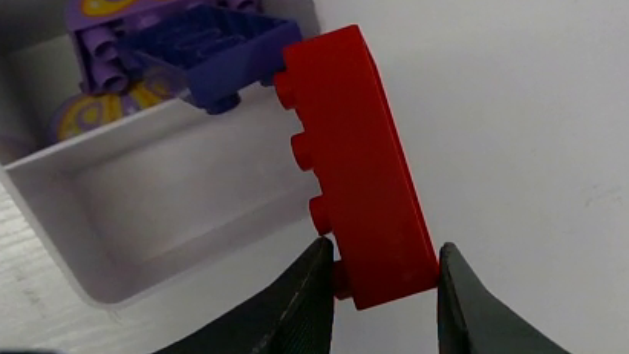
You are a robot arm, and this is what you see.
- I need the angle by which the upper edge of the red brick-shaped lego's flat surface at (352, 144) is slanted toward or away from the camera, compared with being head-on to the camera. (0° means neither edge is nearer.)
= 9 deg away from the camera
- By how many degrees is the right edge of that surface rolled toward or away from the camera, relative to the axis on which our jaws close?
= 3 deg away from the camera
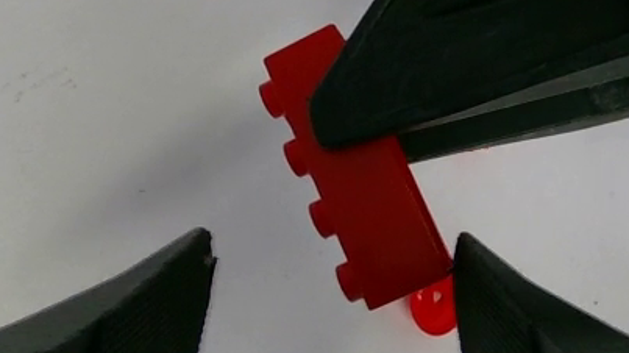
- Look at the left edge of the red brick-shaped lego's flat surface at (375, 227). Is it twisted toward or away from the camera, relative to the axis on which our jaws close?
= away from the camera
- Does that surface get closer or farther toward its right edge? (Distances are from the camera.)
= closer
